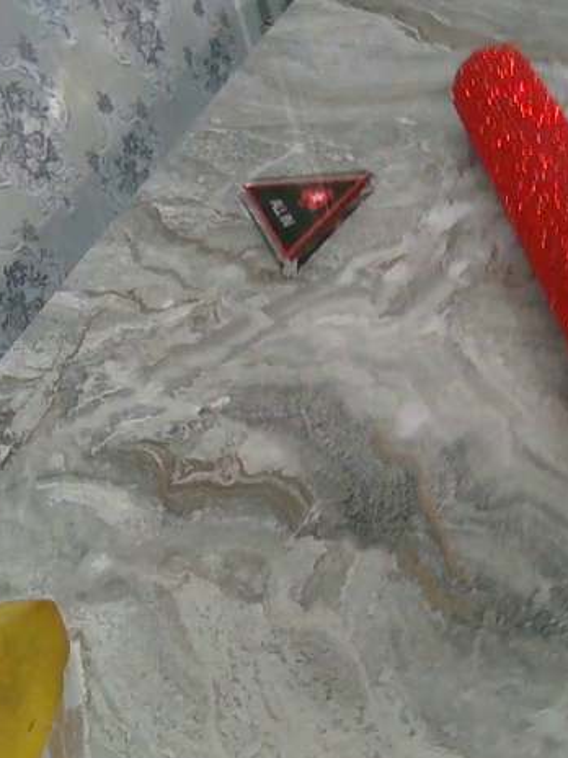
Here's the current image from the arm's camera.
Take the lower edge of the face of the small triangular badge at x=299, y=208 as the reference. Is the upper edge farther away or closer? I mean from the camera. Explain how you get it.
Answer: Normal (right, down, forward): [-0.23, -0.58, -0.78]
Result: Farther away
